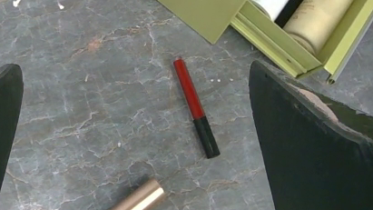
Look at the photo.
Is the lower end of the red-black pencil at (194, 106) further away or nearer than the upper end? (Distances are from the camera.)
nearer

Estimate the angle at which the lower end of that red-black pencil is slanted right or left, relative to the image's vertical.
20° right

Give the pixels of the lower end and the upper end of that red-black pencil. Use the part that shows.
(213, 157) and (177, 58)

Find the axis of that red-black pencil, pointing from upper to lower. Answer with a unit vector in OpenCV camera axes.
(0.33, 0.93, -0.17)

